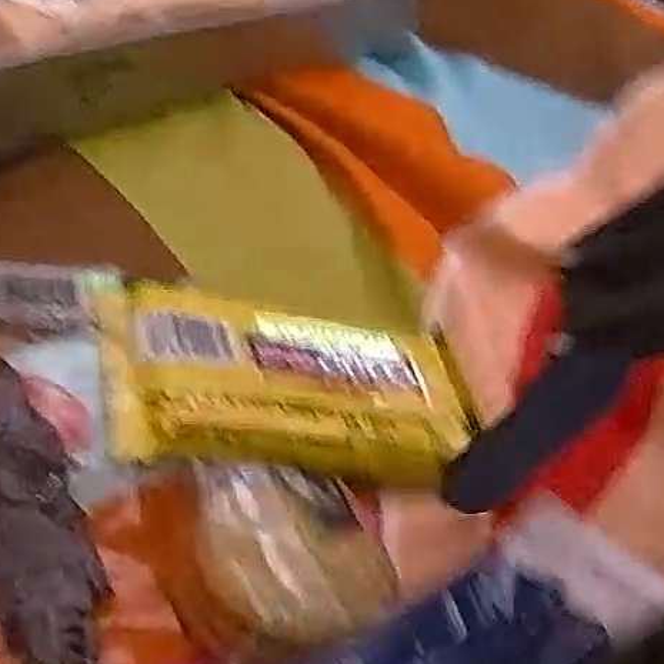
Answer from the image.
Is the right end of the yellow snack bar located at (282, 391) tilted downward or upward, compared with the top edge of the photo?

Down.

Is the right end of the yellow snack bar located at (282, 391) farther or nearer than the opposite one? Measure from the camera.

Farther.

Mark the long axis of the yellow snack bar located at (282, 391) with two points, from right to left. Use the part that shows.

(474, 422) and (90, 365)

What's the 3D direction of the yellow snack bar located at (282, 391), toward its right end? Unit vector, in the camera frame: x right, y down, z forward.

(0.88, 0.16, 0.45)

